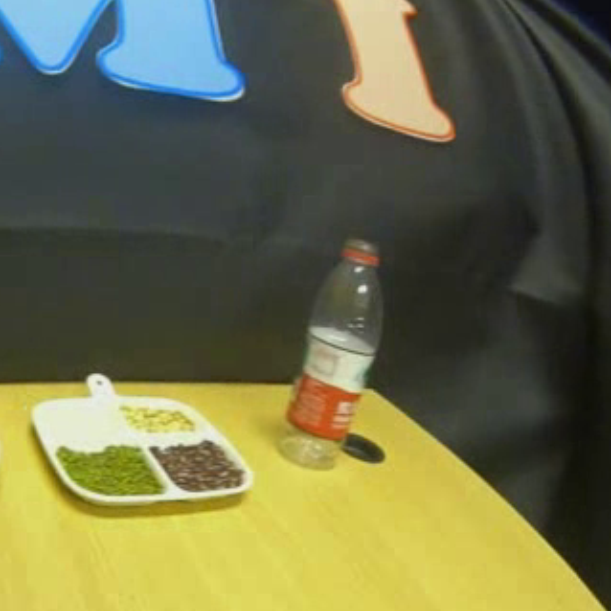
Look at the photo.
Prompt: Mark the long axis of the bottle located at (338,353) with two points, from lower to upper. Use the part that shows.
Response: (304,466) and (360,239)

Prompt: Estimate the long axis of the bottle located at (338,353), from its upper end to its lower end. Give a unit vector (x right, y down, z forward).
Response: [-0.23, 0.97, 0.05]

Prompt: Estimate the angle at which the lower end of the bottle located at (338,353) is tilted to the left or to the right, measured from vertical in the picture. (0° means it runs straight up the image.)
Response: 14 degrees left

